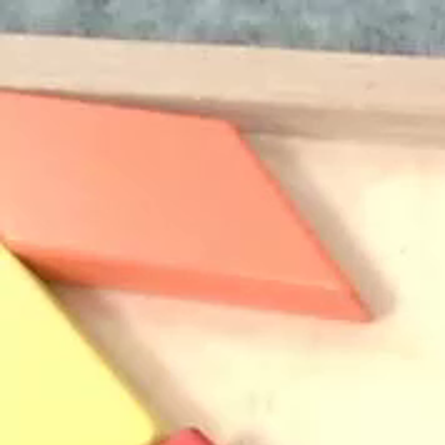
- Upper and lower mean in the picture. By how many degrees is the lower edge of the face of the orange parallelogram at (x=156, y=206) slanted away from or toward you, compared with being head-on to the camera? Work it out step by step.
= Normal (right, down, forward): x=-0.36, y=-0.52, z=-0.77
Result: Toward me by 35°.
